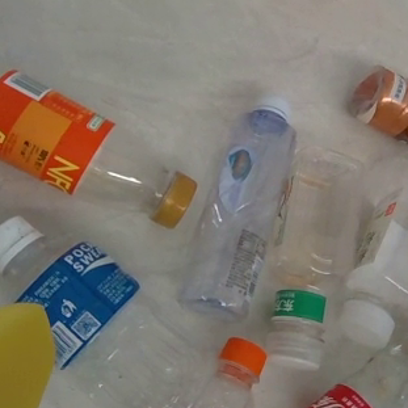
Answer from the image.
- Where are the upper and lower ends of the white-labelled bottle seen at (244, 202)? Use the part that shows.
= (277, 97) and (208, 314)
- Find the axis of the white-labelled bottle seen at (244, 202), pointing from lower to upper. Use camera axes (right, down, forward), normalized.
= [0.30, -0.86, 0.40]
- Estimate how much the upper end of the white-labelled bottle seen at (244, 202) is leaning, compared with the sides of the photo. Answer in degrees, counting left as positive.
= -17
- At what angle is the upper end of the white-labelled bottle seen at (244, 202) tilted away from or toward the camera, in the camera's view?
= 27 deg away
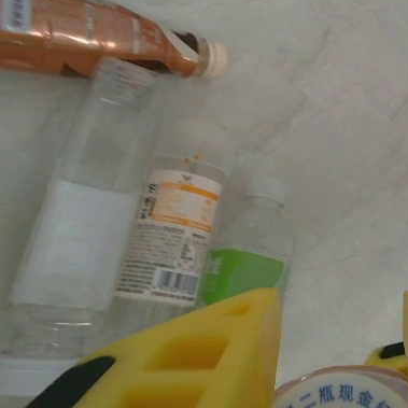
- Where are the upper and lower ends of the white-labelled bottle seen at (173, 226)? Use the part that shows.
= (198, 118) and (146, 346)
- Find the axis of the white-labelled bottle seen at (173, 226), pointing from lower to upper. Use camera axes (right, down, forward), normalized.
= [0.17, -0.96, 0.23]
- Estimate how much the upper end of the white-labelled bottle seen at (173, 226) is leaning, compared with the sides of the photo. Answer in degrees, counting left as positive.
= -13
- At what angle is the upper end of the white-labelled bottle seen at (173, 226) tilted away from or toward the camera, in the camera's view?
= 11 deg away
